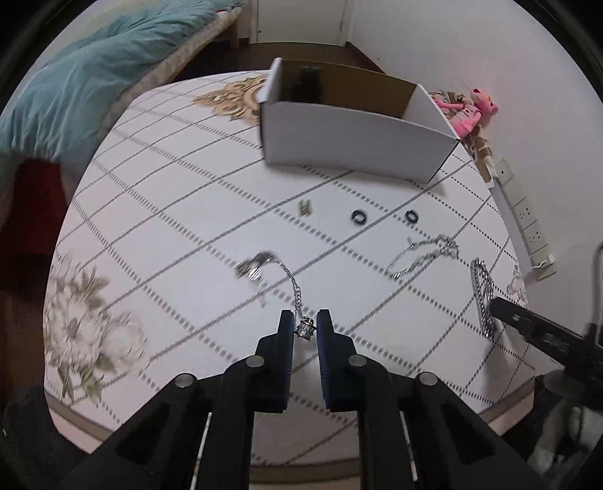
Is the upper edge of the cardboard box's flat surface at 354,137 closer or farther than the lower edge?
Closer.
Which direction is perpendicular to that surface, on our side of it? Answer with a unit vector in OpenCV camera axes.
x=-0.01, y=0.91, z=-0.42
